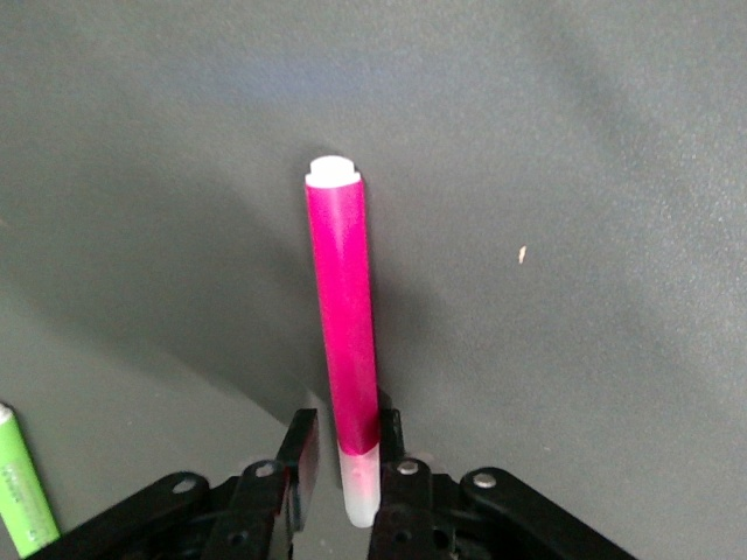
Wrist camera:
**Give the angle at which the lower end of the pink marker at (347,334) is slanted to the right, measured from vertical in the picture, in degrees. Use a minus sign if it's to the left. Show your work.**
Ends: lower (368,526); upper (329,156)
Result: 6

